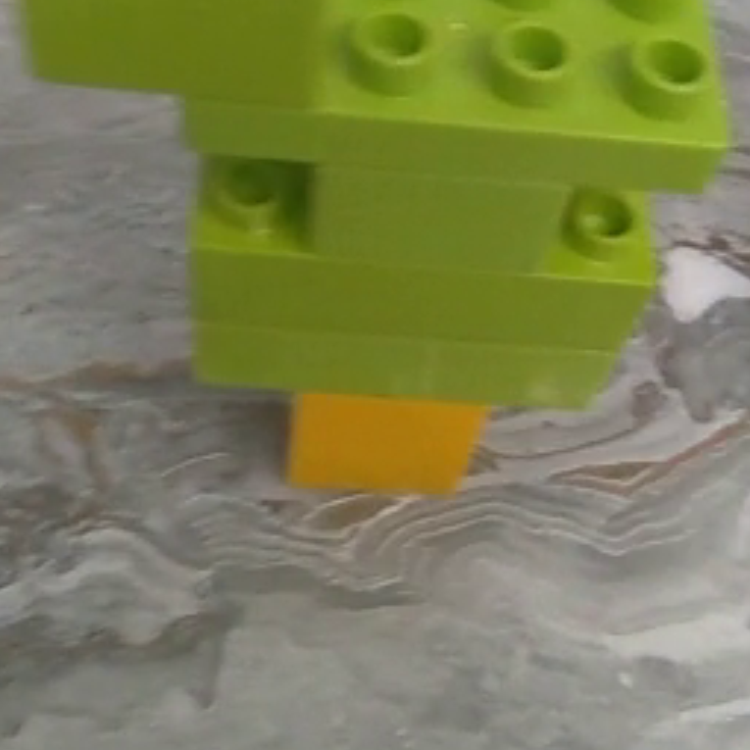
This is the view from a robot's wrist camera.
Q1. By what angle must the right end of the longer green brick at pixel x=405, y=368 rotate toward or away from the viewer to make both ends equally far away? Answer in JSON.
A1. {"turn": "toward", "degrees": 5}

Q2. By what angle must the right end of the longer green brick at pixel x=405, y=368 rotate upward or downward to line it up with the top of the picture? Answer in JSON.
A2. {"turn": "up", "degrees": 4}

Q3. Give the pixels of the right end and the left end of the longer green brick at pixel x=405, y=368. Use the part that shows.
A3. x=617, y=382 and x=194, y=354

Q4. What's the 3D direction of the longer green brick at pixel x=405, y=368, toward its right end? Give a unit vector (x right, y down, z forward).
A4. x=1.00, y=0.07, z=0.06

